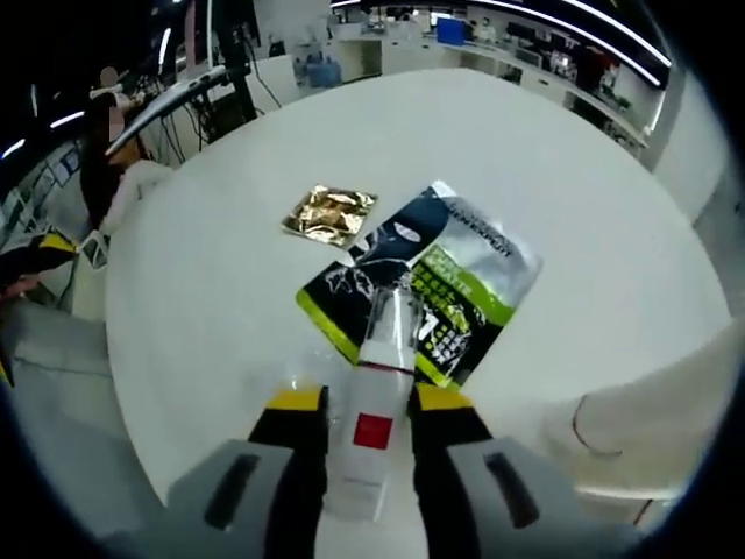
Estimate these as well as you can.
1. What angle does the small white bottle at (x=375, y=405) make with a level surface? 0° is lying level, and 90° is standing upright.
1 deg.
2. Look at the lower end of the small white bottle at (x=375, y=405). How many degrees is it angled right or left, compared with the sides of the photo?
14 deg left.
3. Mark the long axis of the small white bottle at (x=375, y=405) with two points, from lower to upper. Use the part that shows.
(x=344, y=517) and (x=401, y=287)
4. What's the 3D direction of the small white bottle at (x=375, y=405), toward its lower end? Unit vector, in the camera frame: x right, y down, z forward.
x=-0.22, y=0.84, z=-0.50
